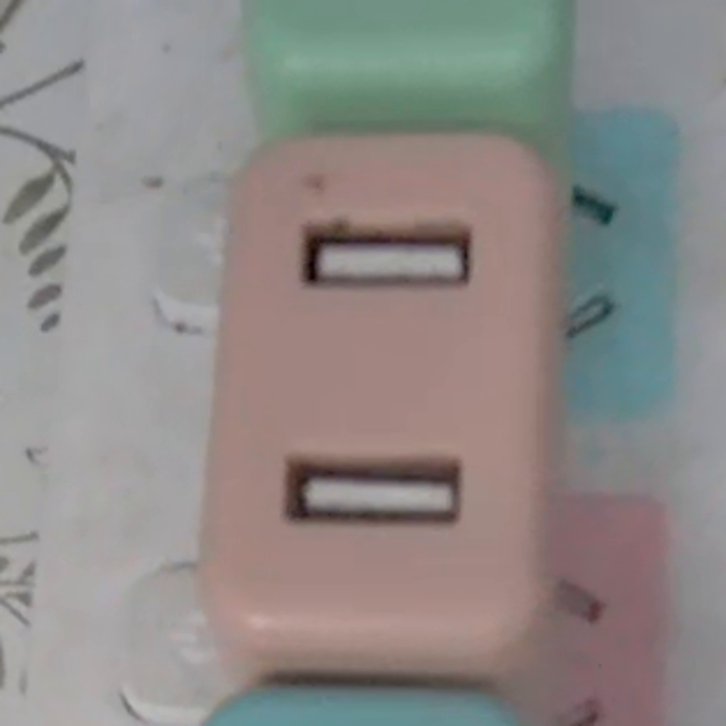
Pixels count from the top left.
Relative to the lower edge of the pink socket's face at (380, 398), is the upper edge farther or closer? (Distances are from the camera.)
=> farther
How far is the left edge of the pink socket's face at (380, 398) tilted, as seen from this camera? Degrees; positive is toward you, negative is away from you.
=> -6
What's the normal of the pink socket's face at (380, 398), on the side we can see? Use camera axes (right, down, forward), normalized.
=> [-0.10, -0.53, -0.84]
